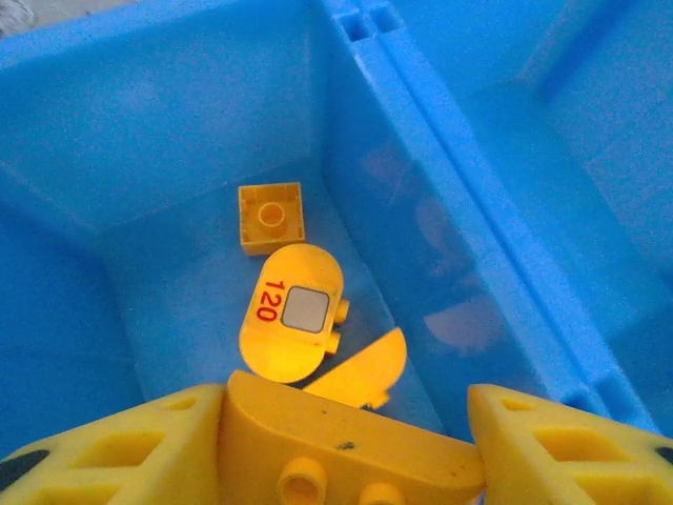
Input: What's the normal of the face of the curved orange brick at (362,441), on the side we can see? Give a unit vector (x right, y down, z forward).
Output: [0.22, -0.95, -0.22]
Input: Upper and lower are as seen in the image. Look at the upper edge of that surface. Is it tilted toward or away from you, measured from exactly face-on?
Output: away
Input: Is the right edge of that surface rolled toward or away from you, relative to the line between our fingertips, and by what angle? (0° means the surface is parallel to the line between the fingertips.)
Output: 14 degrees away
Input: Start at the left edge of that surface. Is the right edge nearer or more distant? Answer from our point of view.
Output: more distant
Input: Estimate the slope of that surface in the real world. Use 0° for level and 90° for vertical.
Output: 60 degrees
